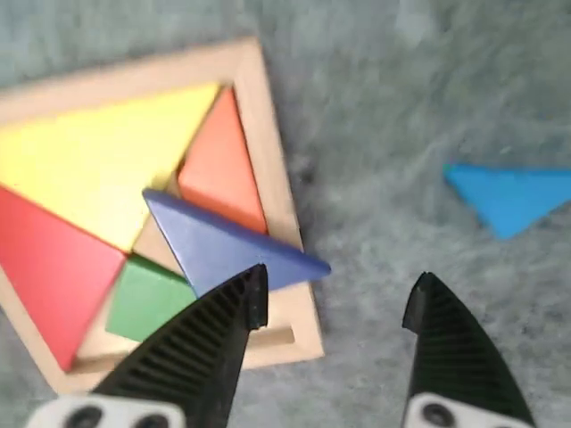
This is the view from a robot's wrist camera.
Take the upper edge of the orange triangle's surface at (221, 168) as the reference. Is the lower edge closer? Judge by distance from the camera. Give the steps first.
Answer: Normal (right, down, forward): (-0.03, 0.40, -0.92)
Result: no
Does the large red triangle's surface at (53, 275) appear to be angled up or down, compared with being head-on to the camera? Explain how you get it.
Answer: Normal (right, down, forward): (-0.06, 0.41, -0.91)
Result: down
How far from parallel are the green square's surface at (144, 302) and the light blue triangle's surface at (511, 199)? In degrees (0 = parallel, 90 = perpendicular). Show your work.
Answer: Normal (right, down, forward): (-0.04, 0.41, -0.91)
Other normal: (-0.09, 0.41, -0.91)
Result: 3 degrees
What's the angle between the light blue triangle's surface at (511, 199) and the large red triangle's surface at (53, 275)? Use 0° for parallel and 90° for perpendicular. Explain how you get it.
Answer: Normal (right, down, forward): (-0.09, 0.41, -0.91)
Other normal: (-0.06, 0.41, -0.91)
Result: 2 degrees
